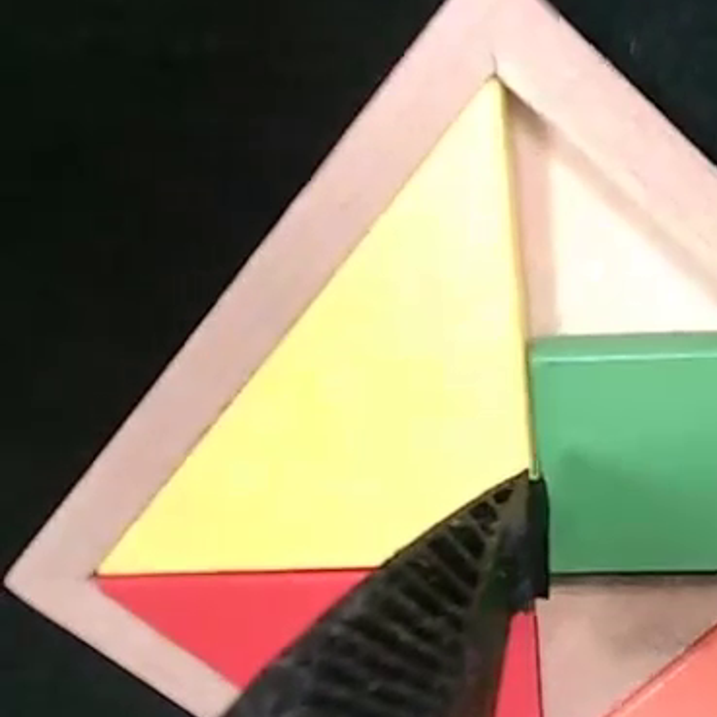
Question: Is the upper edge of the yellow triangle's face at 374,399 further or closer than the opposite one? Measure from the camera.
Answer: Closer

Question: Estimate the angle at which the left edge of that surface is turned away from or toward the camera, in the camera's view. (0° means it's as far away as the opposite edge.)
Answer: 16° away from the camera

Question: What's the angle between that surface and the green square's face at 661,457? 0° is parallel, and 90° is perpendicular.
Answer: 2°

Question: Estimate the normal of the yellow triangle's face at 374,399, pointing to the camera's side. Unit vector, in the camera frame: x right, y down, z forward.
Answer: x=-0.28, y=0.27, z=-0.92

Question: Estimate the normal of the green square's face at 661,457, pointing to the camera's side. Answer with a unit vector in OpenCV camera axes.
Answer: x=-0.27, y=0.30, z=-0.91

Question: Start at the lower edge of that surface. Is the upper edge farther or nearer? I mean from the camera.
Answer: Nearer

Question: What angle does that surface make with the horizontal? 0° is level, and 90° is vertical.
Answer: 2°

